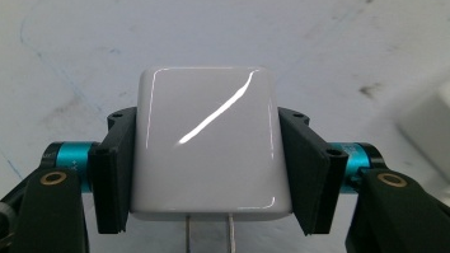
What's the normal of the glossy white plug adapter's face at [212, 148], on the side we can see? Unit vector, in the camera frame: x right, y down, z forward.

[0.09, -0.36, -0.93]

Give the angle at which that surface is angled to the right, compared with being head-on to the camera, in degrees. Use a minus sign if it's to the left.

3

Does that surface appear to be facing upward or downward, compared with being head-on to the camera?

Up.

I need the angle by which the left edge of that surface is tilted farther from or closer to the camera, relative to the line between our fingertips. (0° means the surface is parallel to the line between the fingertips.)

4 degrees farther.

